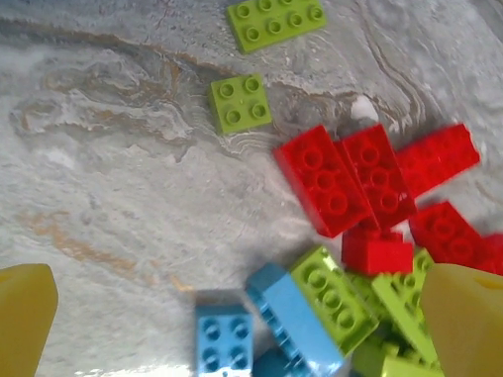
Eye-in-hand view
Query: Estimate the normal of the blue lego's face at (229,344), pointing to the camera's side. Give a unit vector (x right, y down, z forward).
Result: (0.27, -0.05, -0.96)
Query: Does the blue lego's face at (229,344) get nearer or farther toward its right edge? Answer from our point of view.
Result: Farther.
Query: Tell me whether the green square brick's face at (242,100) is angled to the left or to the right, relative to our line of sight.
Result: Right.
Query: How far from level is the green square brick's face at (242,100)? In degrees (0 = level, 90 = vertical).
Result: 1°.
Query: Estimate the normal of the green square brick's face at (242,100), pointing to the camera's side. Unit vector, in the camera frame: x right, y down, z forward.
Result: (0.25, 0.03, -0.97)
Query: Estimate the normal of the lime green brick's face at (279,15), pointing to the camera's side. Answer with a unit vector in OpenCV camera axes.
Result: (0.26, 0.00, -0.96)
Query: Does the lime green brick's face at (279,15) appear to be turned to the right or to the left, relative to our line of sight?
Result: Right.
